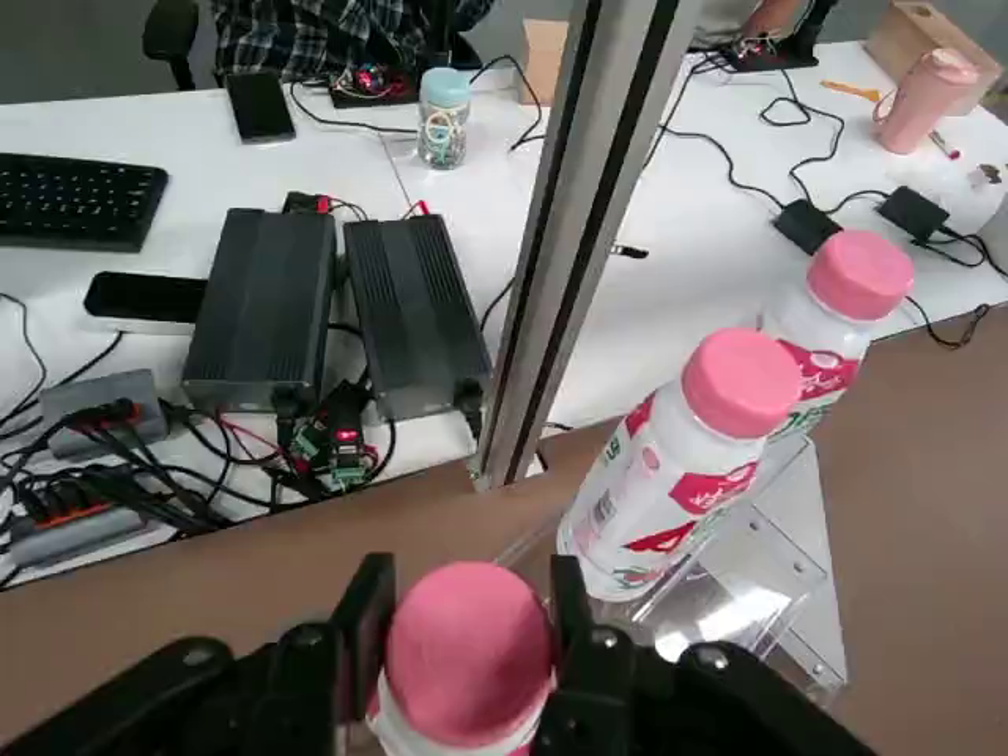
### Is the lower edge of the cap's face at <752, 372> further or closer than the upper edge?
closer

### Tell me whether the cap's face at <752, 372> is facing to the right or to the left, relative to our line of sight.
right

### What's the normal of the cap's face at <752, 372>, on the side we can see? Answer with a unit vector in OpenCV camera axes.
x=0.14, y=-0.56, z=-0.82

